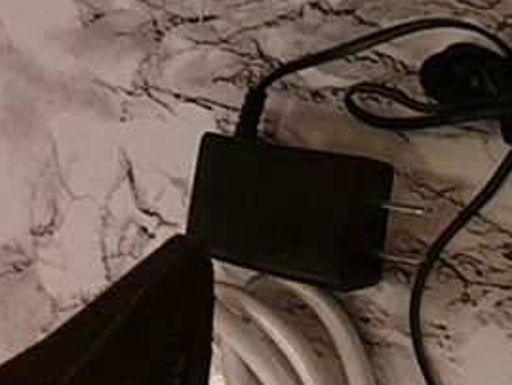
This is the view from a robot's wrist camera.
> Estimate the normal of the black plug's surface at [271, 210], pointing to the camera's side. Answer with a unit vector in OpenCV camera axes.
(-0.51, -0.10, -0.85)
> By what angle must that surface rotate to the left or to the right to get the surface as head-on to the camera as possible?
turn it 29° right
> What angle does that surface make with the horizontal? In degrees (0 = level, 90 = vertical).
2°
